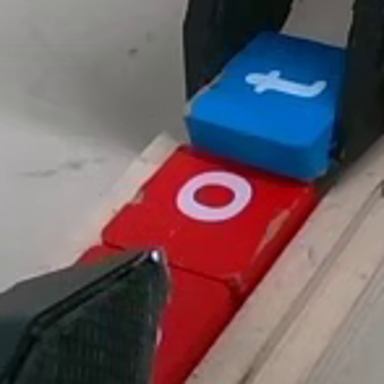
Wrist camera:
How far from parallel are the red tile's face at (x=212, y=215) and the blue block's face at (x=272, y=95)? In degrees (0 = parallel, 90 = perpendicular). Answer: 2 degrees
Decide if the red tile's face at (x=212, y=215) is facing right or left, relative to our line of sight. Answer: left
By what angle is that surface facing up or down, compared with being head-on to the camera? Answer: 46 degrees up
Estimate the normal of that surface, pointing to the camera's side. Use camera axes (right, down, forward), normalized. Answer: x=-0.17, y=-0.72, z=-0.67
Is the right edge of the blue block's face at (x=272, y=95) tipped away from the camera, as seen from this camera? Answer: no
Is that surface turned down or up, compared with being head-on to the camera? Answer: up
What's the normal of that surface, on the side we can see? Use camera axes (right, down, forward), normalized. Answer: x=-0.19, y=-0.73, z=-0.65
